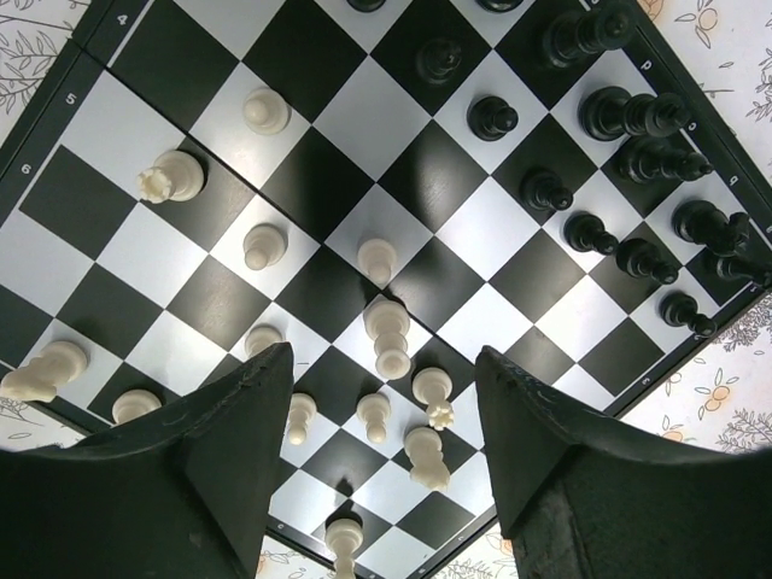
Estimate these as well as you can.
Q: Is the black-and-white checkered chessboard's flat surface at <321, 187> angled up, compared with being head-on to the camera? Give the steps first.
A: Normal (right, down, forward): [0.08, 0.36, -0.93]
Result: no
